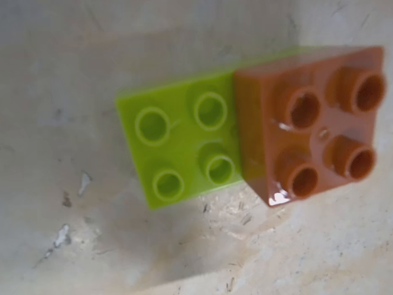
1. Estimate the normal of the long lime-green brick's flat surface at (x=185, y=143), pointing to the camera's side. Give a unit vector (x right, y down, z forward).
x=0.22, y=0.23, z=-0.95
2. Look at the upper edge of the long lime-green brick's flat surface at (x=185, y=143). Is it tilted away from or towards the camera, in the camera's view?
towards
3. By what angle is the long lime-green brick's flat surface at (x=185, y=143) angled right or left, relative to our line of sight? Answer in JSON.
{"direction": "right", "degrees": 11}
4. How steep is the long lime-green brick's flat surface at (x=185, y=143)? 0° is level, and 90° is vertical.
3°
